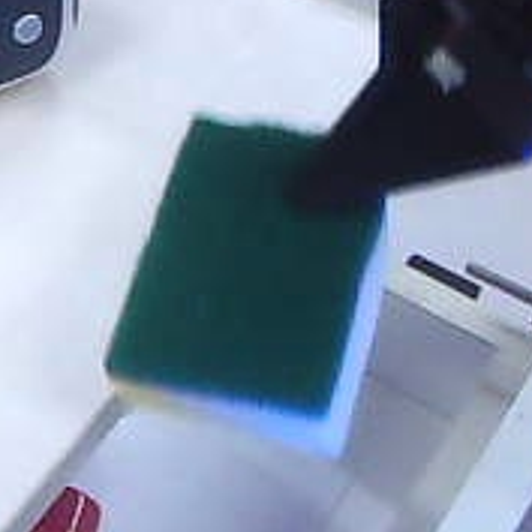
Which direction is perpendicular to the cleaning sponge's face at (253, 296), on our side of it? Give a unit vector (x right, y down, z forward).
x=-0.01, y=-0.55, z=-0.84
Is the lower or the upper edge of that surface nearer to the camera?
The lower edge
